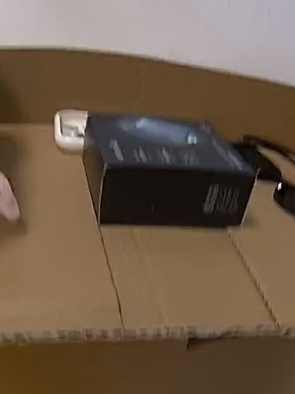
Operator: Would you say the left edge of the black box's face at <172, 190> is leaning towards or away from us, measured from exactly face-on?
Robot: towards
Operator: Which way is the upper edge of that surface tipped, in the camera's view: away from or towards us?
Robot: towards
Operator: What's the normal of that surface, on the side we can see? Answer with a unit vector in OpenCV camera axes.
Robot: (0.22, 0.41, -0.88)
